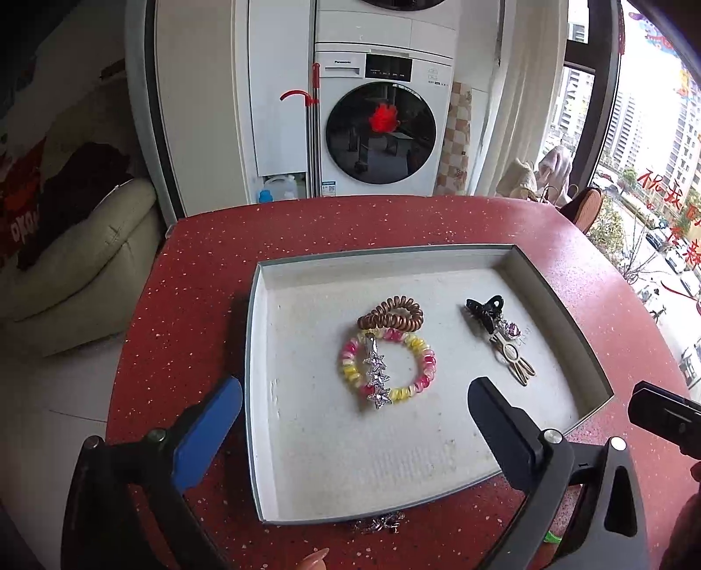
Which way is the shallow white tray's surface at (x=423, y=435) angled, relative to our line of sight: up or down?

up

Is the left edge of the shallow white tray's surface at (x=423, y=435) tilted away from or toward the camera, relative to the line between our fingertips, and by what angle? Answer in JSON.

{"direction": "toward", "degrees": 1}

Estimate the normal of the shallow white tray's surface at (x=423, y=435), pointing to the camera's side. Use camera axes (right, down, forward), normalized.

(0.02, -0.71, -0.71)

